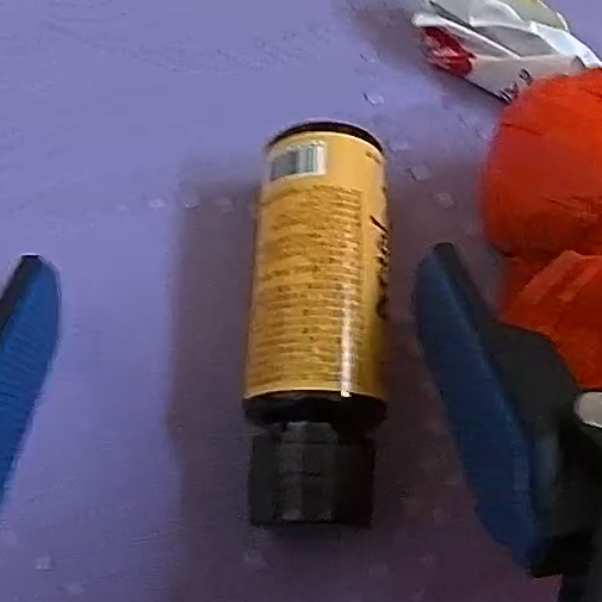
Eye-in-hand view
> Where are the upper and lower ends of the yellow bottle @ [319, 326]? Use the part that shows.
[324, 122] and [308, 529]
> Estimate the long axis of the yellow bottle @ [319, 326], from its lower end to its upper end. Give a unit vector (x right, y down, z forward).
[0.04, -0.94, 0.35]
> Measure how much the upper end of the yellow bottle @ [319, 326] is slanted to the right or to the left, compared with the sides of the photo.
To the right by 2°.
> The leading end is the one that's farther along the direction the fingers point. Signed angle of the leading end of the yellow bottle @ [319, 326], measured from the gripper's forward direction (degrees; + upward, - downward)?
38
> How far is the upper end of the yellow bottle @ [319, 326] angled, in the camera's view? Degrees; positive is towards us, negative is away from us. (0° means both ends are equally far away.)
-20
